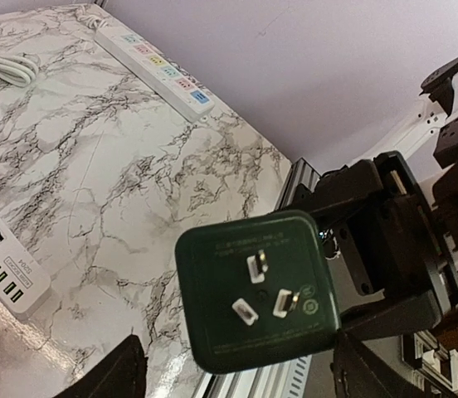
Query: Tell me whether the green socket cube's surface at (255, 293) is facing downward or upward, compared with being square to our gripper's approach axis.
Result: upward
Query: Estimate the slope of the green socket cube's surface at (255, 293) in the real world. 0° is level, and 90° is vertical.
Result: 40 degrees
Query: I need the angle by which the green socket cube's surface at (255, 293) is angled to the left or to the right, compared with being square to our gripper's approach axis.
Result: 1 degree to the right
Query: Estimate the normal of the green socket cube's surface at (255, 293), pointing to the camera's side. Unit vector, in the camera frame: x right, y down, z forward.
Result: x=-0.02, y=-0.34, z=-0.94
